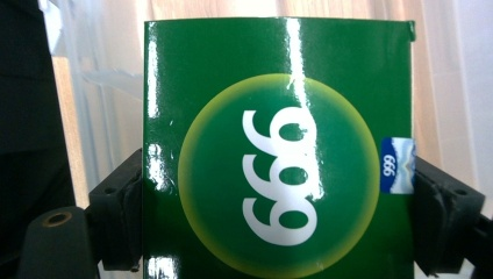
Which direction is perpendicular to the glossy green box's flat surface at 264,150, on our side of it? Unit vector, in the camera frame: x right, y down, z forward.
[0.01, 0.03, -1.00]
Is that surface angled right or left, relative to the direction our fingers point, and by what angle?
0 degrees
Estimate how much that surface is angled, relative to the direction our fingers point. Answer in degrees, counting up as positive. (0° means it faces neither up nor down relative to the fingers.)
16
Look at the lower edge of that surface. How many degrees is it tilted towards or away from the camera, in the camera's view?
4 degrees away from the camera
